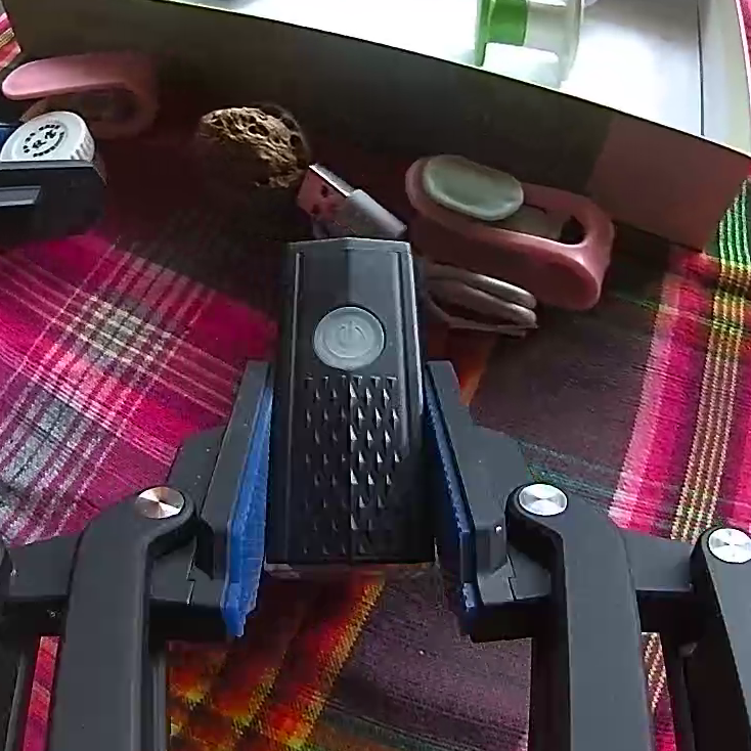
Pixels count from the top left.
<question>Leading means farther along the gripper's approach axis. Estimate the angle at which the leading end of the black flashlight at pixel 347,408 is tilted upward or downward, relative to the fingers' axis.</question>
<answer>Upward by 36°.</answer>
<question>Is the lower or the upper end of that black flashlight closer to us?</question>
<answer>The lower end.</answer>
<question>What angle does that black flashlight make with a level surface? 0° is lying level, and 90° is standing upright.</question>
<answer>0°.</answer>
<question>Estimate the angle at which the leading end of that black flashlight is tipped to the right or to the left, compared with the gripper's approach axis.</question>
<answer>To the left by 1°.</answer>
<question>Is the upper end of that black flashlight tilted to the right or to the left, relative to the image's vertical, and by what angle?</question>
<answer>To the left by 1°.</answer>
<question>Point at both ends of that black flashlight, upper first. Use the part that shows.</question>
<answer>344,237 and 350,577</answer>
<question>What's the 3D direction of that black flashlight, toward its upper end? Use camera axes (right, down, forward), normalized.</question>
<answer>(-0.04, -0.90, 0.43)</answer>
